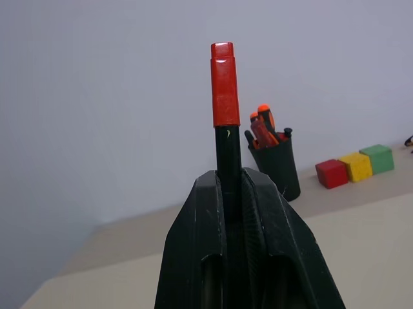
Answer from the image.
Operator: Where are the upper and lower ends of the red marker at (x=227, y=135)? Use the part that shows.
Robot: (x=222, y=42) and (x=233, y=224)
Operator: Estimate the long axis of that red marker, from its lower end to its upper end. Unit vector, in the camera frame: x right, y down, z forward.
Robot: (-0.04, -0.99, 0.16)
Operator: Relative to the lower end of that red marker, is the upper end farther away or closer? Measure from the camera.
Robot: farther away
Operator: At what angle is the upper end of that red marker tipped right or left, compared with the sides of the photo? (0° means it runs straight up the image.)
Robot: 3 deg left
